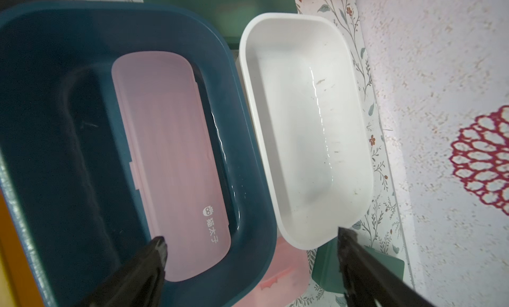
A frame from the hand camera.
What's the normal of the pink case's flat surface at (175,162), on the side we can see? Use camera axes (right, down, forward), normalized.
x=0.40, y=-0.03, z=-0.92

